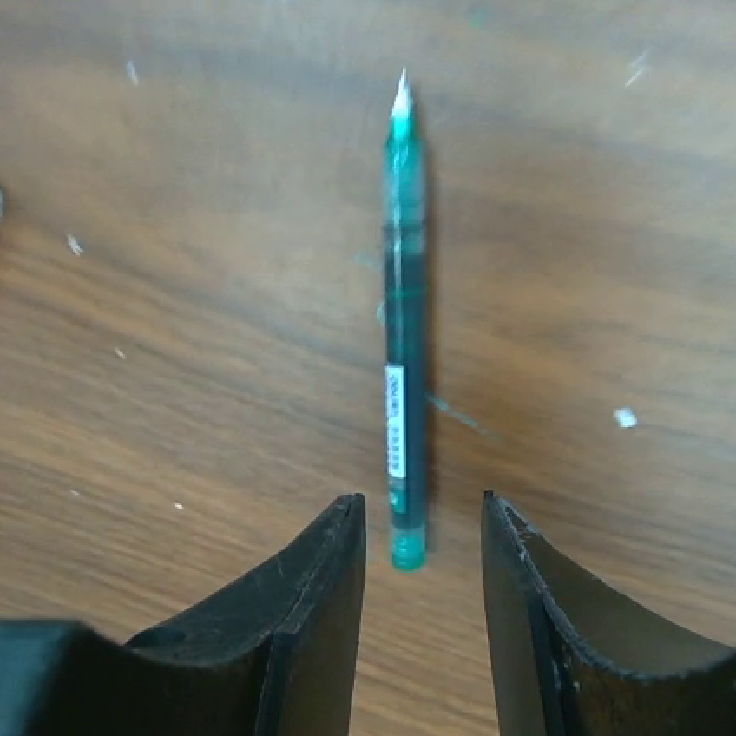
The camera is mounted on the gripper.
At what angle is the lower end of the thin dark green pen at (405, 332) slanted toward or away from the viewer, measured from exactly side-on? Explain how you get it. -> Ends: lower (405, 570); upper (406, 72)
Axis, upper to lower (right, down, forward): (0.01, 0.97, 0.26)
Result: 14° away.
